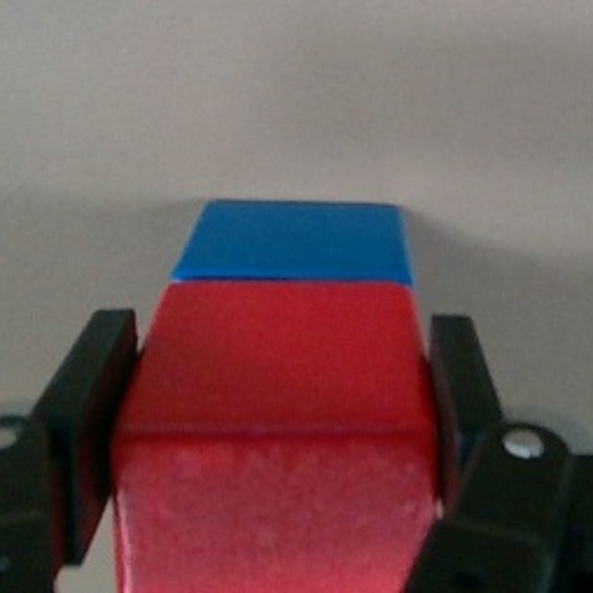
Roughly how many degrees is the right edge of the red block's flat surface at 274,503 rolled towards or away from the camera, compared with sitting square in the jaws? Away from the camera by 3°.
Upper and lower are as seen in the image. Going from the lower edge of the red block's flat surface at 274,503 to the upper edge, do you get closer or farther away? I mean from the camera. Closer.
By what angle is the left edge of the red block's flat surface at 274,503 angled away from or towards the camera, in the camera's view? Away from the camera by 1°.
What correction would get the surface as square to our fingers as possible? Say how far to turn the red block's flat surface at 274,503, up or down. Turn it down by 3°.
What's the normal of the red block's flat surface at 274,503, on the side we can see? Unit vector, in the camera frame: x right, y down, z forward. [0.01, 0.33, -0.94]
